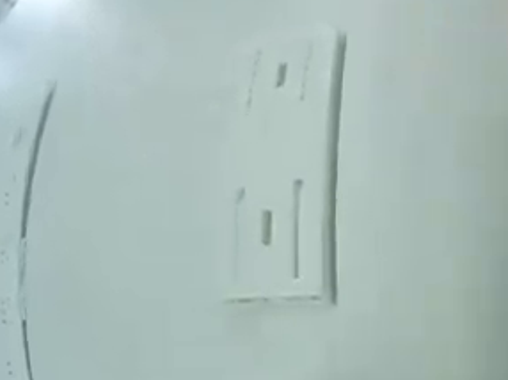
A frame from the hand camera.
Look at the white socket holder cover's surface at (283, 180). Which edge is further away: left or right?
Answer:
left
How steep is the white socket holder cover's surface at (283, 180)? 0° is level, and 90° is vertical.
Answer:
0 deg
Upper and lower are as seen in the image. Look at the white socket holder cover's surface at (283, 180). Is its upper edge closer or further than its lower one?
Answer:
further
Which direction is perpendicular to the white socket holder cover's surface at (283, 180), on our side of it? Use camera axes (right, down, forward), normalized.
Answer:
(-0.48, -0.24, -0.84)
